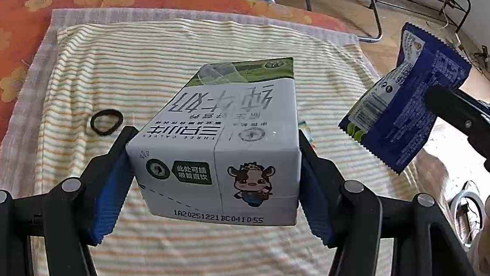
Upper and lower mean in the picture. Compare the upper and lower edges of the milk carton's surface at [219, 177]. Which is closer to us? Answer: The upper edge
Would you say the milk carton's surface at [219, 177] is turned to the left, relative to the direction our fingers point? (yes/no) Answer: Yes
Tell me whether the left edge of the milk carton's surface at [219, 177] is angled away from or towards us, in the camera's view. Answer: Away from us
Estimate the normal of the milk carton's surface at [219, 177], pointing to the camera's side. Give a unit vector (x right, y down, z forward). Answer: (-0.14, 0.50, -0.85)
